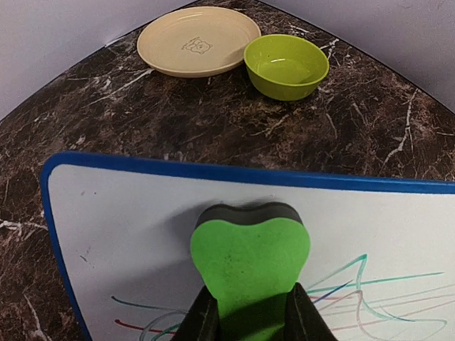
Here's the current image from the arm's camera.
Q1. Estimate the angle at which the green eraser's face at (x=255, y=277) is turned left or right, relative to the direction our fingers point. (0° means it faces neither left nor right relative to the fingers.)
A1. 2 degrees right

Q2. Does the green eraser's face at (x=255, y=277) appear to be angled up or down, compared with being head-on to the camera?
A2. Down

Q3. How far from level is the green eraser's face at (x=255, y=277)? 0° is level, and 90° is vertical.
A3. 37 degrees

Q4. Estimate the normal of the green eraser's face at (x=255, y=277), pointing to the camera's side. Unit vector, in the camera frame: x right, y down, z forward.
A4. [-0.06, 0.13, -0.99]

